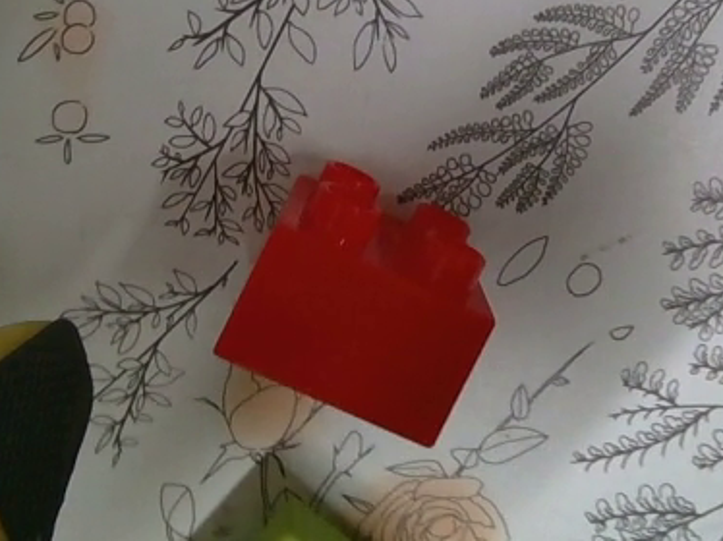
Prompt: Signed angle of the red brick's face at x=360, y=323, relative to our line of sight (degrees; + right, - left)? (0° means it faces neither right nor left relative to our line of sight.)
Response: 0

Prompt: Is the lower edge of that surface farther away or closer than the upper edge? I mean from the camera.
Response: farther away

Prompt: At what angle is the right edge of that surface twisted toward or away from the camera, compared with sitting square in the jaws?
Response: 5° away

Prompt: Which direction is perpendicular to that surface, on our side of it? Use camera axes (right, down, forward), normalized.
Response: x=0.00, y=0.35, z=-0.94

